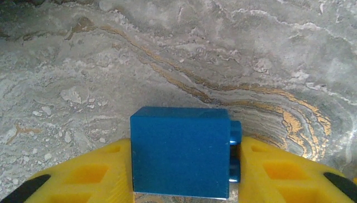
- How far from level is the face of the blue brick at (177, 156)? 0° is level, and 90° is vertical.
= 1°
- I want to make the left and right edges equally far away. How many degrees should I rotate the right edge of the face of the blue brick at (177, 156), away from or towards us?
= turn it 10° away from us
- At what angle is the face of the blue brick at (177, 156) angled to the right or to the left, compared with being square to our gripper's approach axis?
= 8° left
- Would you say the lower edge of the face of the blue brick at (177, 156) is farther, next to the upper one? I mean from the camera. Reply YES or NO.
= YES
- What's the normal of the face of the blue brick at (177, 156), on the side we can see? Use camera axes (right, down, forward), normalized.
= x=-0.15, y=0.20, z=-0.97
